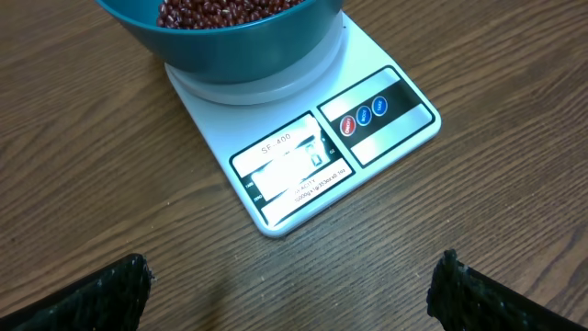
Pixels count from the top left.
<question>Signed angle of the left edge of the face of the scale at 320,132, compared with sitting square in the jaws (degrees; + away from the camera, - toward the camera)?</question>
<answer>0</answer>
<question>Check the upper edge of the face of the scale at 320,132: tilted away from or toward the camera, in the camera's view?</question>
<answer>away from the camera</answer>
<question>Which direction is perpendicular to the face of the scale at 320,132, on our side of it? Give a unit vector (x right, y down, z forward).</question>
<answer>(-0.01, -0.31, -0.95)</answer>
